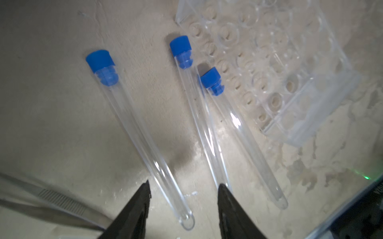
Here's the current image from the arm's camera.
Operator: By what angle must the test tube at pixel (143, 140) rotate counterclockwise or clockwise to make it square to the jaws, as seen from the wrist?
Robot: Turn it 26 degrees CW
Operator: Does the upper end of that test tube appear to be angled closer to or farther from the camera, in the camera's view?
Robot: Closer
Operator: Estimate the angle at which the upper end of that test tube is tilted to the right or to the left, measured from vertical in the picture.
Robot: 29 degrees left
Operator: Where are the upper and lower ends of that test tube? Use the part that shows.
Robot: (94, 51) and (192, 228)
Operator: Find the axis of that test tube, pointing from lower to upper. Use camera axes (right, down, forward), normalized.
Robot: x=-0.42, y=-0.87, z=-0.27
